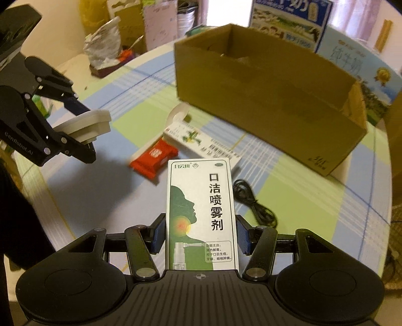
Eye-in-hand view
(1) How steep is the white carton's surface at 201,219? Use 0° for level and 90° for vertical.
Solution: 6 deg
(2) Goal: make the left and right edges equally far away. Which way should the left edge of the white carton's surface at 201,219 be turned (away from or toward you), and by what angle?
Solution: turn it toward me by 2 deg
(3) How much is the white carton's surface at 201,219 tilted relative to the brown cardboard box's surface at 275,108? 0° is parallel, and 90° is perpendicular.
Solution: 86 deg
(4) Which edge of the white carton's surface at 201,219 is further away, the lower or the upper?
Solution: upper
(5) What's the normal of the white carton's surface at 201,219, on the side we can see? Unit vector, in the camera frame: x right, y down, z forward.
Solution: (-0.03, -0.50, -0.86)
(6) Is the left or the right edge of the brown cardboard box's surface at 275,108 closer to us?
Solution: right
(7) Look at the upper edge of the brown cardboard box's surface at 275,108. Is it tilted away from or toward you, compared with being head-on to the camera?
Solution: toward
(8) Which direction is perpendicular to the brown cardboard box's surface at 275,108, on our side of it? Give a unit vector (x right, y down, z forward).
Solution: (-0.56, 0.69, -0.45)
